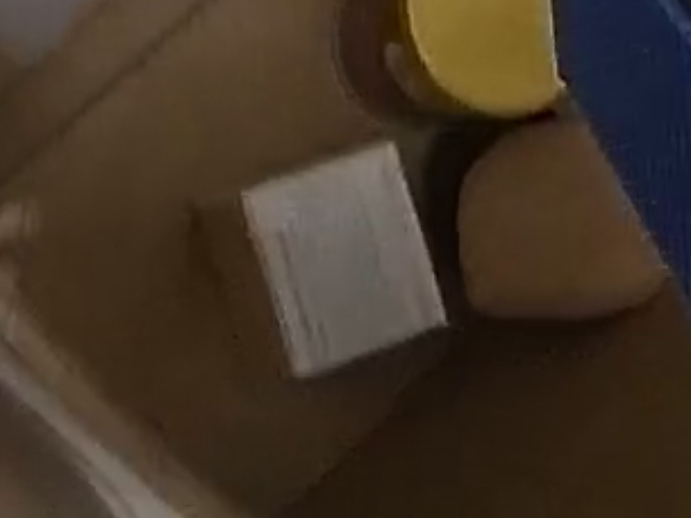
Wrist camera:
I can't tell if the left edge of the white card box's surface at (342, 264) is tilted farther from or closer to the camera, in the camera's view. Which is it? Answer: Closer.
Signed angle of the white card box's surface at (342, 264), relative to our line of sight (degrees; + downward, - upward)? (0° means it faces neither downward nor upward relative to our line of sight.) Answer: 0
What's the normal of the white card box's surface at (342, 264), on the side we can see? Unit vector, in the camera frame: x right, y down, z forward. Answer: x=0.32, y=-0.01, z=-0.95
